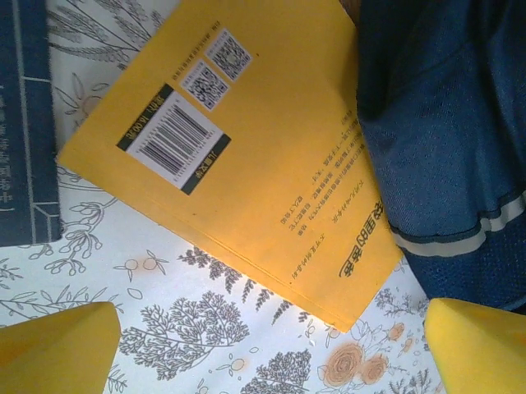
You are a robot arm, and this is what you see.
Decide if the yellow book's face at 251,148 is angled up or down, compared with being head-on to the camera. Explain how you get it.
Normal (right, down, forward): (0.42, 0.26, -0.87)
Result: Down
